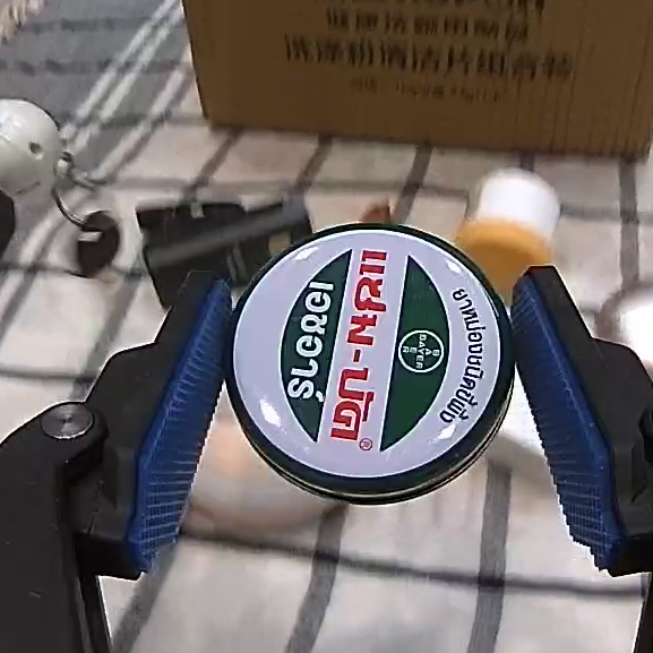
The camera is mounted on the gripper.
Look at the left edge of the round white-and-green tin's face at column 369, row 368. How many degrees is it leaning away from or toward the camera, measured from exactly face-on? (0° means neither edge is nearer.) Away from the camera by 4 degrees.
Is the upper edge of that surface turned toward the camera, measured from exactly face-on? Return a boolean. False
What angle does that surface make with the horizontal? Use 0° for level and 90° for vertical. 16 degrees.
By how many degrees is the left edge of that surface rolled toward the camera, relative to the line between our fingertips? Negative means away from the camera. -4
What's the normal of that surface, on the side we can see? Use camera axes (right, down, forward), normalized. x=-0.12, y=-0.36, z=-0.93
